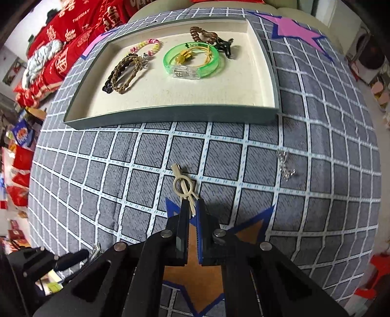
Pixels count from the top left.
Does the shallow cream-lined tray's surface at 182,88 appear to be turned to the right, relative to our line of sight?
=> no
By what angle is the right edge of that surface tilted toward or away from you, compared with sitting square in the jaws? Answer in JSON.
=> {"direction": "toward", "degrees": 10}
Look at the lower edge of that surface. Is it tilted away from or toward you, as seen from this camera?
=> toward
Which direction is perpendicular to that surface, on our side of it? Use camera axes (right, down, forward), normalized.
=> x=-0.15, y=-0.24, z=-0.96
